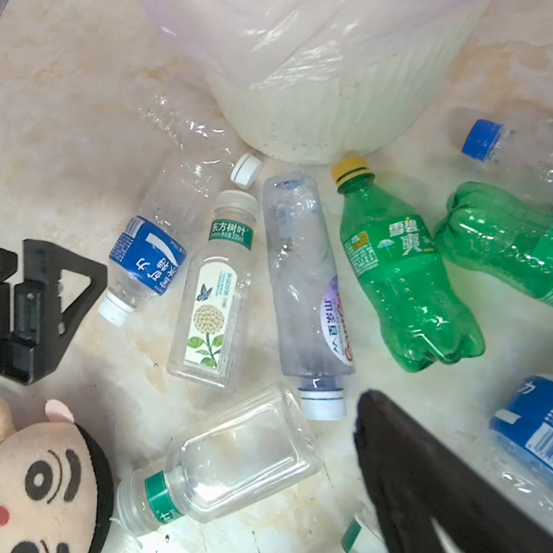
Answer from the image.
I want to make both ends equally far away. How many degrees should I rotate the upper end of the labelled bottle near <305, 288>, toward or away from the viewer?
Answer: turn it 11 degrees toward the viewer
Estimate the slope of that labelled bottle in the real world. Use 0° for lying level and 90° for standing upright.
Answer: 2 degrees
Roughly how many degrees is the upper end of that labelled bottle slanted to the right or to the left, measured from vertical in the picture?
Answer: 7 degrees left
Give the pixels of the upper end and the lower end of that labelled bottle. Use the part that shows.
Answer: <290, 172> and <322, 420>
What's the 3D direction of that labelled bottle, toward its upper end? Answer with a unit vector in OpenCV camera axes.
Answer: (-0.08, -0.98, 0.20)
